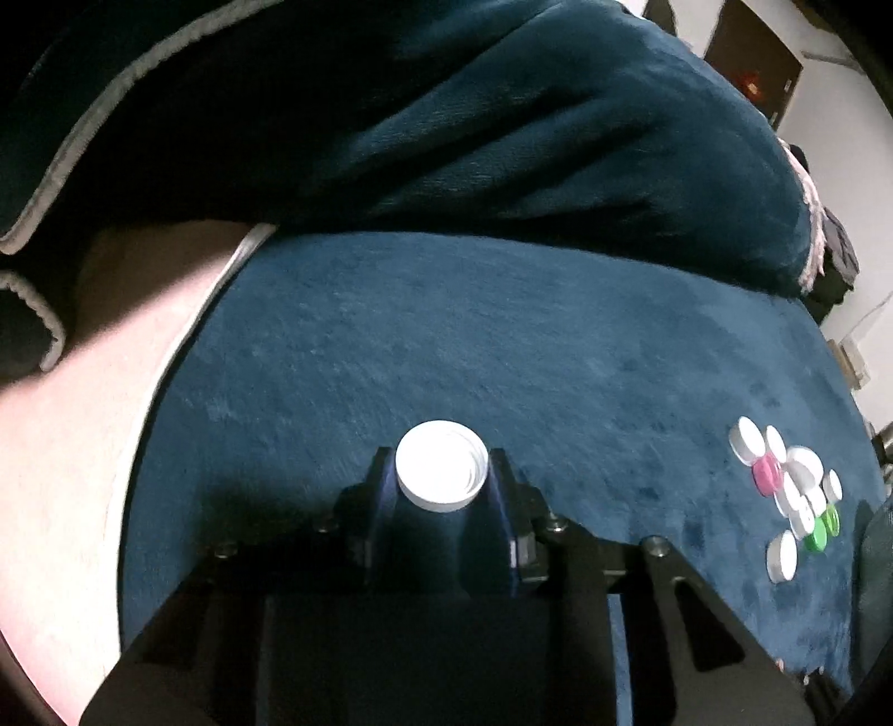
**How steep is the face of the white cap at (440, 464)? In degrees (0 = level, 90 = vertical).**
8°

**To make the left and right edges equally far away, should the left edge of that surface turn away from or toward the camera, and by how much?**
turn it 7° away from the camera

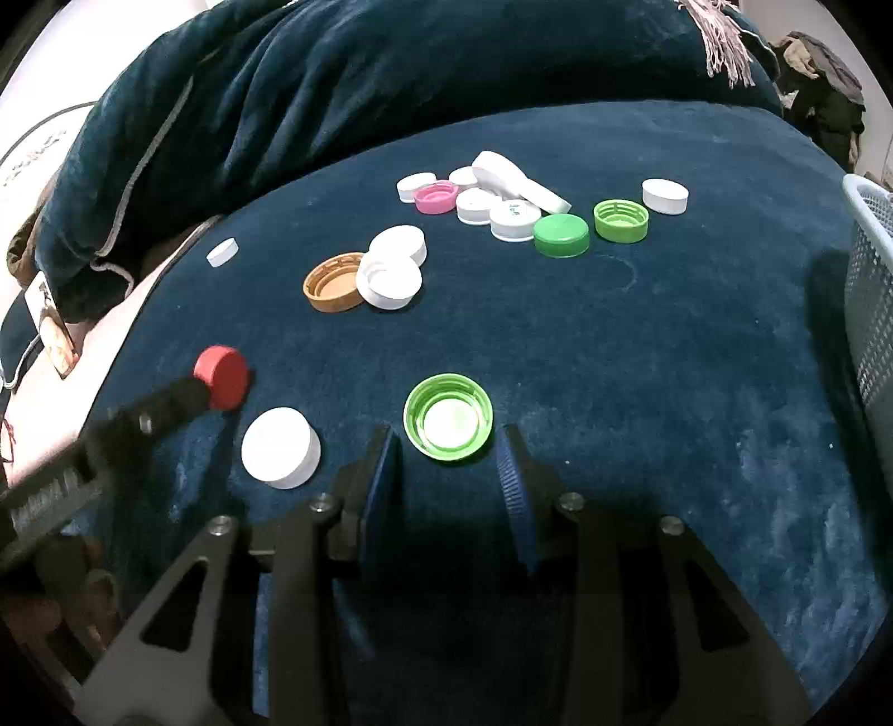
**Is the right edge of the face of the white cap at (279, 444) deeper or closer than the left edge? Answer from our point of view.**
closer

